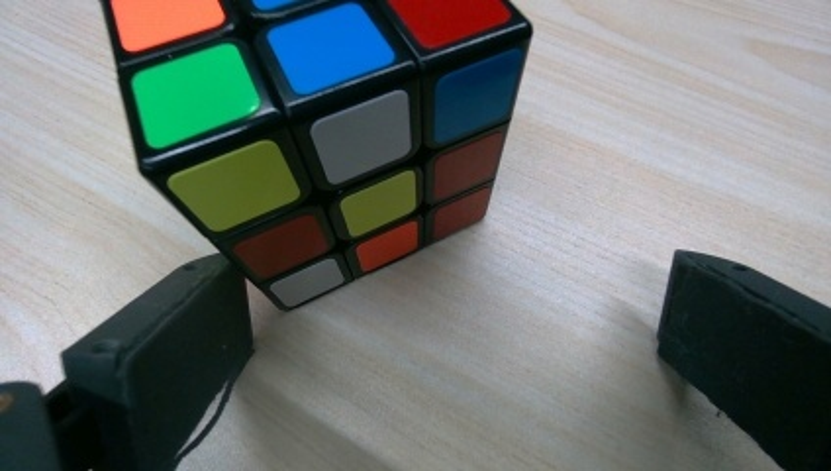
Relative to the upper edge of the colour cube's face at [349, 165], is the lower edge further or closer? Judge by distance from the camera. further
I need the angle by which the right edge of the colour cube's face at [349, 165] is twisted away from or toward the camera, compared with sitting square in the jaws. away from the camera by 27°
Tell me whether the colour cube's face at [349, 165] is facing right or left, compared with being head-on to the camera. right
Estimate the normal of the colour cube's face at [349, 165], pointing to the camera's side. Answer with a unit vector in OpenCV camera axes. (0.45, 0.78, -0.43)
